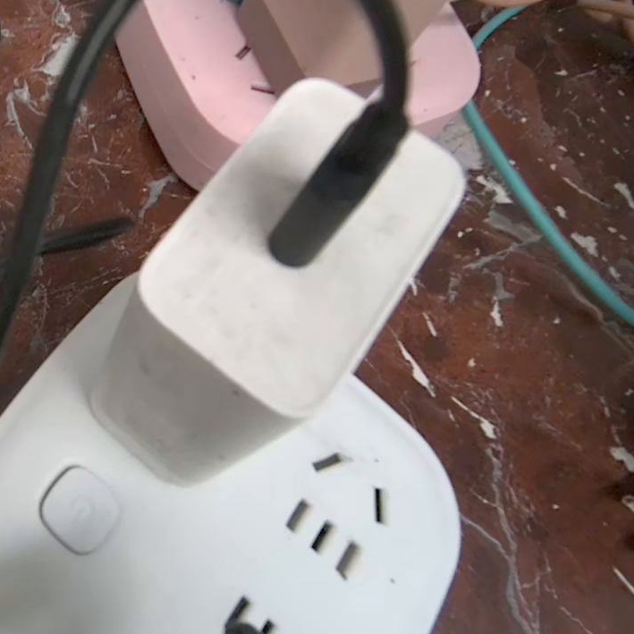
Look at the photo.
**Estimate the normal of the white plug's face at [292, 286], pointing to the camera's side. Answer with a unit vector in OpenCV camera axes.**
(0.41, -0.37, -0.83)

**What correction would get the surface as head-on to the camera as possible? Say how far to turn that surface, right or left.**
Turn it 24 deg left.

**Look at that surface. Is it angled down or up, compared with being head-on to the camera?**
Up.

